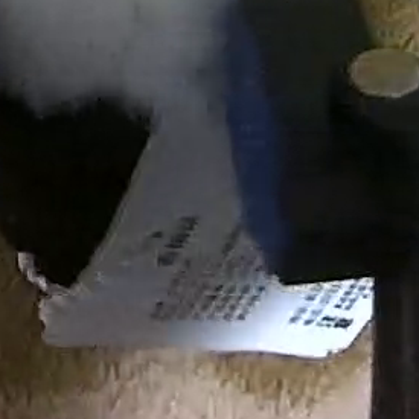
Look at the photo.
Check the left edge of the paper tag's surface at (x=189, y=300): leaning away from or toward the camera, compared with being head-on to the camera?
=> toward
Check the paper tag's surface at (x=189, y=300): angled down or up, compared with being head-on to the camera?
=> down
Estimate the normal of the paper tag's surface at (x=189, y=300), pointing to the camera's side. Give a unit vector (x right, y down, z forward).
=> [0.18, 0.76, -0.62]
